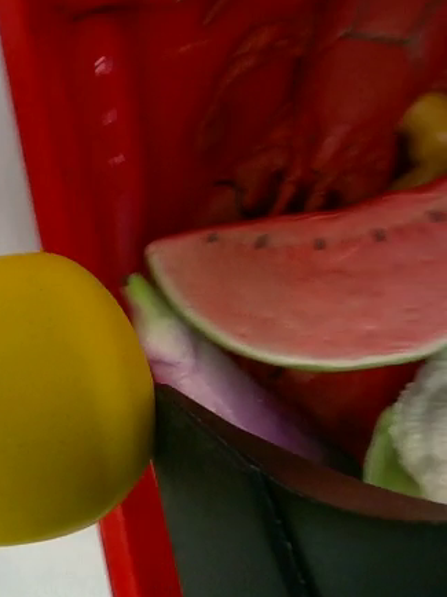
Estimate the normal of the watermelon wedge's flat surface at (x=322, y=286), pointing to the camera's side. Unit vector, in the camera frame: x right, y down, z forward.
(0.03, -0.31, -0.95)

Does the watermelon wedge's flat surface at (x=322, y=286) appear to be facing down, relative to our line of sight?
No.

